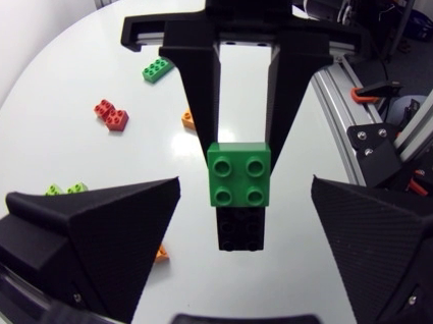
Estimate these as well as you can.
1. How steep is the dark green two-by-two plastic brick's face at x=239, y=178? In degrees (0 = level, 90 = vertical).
42 deg
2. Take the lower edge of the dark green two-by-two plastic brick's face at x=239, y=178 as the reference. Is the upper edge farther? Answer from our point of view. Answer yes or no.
No
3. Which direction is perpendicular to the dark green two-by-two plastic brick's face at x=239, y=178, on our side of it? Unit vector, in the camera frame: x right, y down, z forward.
(-0.11, 0.24, -0.96)
